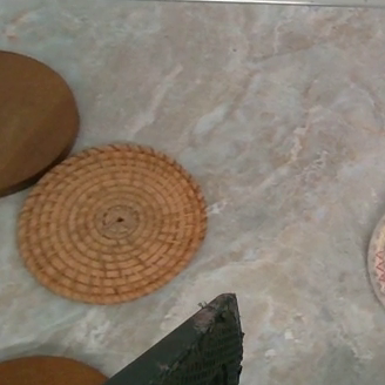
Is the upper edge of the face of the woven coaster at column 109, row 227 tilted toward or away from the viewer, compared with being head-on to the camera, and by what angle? Away from the viewer by 20°
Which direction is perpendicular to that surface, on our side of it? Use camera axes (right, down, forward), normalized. [0.01, -0.40, -0.92]
